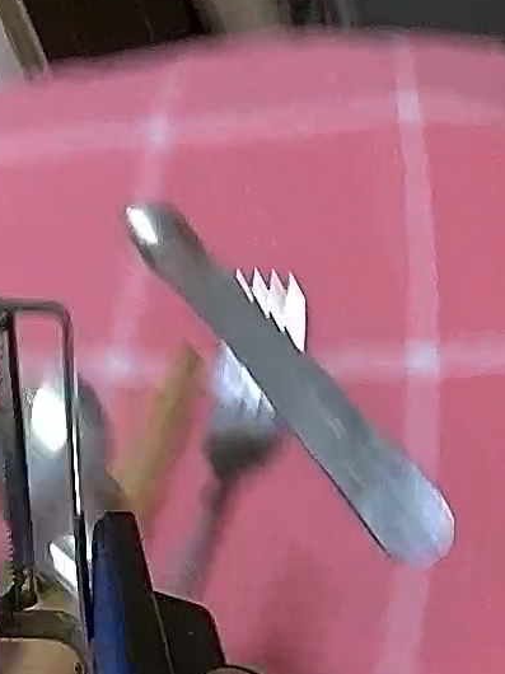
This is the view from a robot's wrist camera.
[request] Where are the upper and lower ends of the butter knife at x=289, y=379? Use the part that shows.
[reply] x=130, y=205 and x=439, y=559
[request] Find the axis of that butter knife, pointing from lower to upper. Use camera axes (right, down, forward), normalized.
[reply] x=-0.54, y=-0.59, z=0.60
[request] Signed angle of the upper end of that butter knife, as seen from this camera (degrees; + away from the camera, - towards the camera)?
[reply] 36
